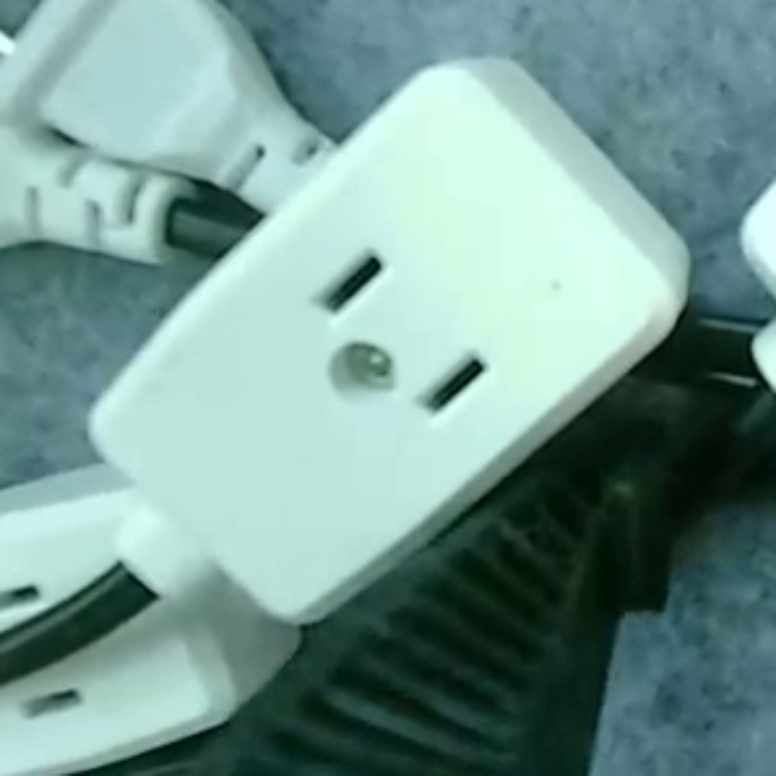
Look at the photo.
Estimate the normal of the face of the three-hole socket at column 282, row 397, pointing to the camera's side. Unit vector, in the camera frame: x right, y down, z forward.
(-0.42, 0.29, -0.86)

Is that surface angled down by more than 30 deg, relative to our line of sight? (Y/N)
N

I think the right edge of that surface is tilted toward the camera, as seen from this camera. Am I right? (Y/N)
Y

